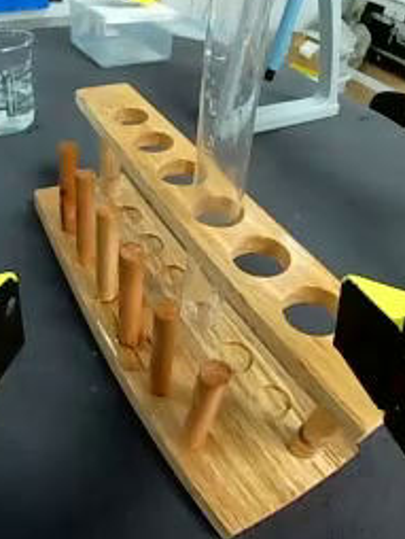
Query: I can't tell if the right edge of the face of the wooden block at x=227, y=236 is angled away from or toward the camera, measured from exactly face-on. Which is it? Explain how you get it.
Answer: Normal (right, down, forward): [0.09, -0.69, -0.72]
Result: Away.
